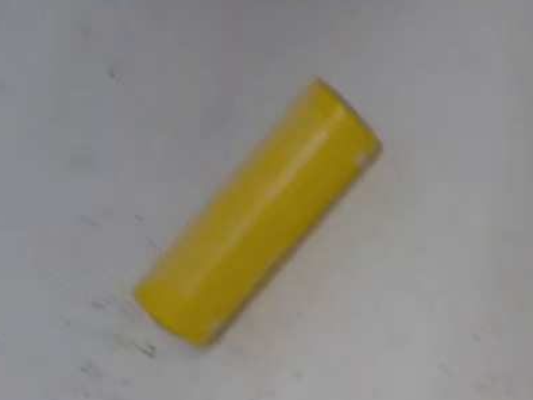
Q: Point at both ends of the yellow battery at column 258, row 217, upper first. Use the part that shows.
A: column 351, row 108 and column 164, row 327
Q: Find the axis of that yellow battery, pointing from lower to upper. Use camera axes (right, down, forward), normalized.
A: [0.66, -0.75, -0.08]
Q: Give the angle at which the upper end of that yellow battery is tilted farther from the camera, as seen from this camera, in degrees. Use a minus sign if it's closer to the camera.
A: -5
